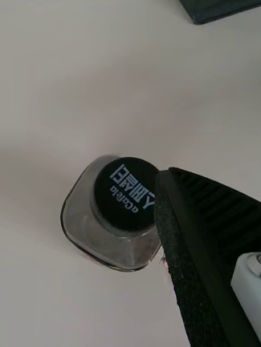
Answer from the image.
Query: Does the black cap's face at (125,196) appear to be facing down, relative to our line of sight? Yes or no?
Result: No
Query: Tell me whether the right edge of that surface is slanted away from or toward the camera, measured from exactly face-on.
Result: Away from the camera
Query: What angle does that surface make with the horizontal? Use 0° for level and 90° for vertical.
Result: 1°
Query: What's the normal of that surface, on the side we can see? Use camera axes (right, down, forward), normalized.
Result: x=0.18, y=-0.27, z=-0.95
